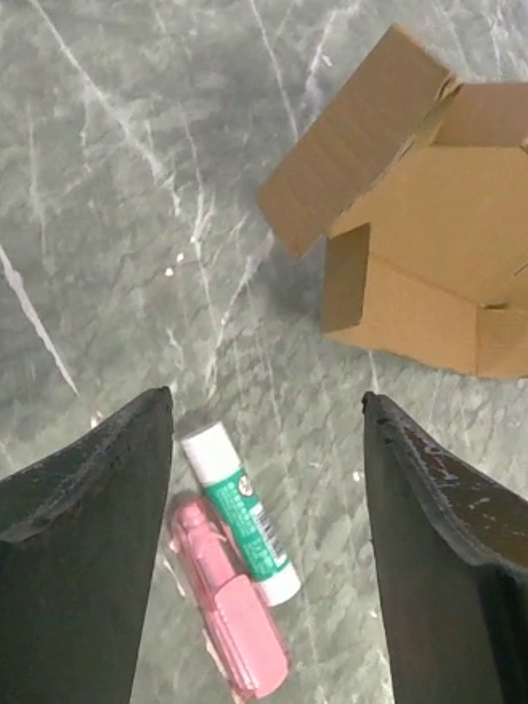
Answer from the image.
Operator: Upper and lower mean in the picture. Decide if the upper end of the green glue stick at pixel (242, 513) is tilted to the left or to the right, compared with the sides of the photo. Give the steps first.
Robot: Ends: upper (200, 429); lower (287, 600)
Result: To the left
